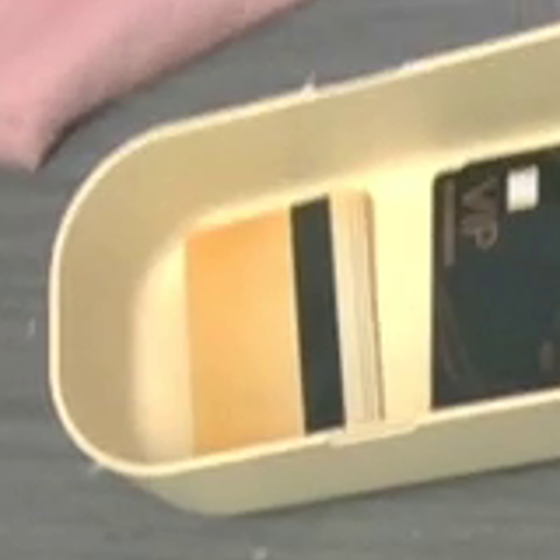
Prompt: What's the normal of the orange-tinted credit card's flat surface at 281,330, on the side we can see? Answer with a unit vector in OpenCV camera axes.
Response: (-0.43, -0.45, -0.78)

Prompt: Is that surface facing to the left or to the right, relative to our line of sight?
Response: To the left

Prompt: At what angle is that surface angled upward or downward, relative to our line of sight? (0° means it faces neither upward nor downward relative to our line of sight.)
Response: 28 degrees upward

